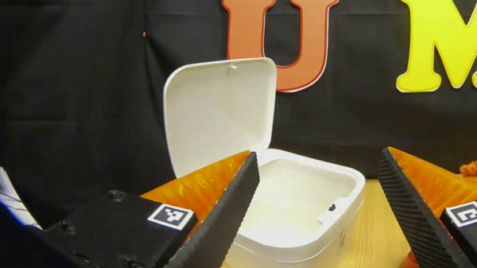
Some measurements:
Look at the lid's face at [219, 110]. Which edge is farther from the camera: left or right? Right
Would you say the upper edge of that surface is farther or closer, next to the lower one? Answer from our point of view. Closer
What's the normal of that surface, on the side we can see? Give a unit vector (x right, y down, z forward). (0.74, 0.36, -0.57)
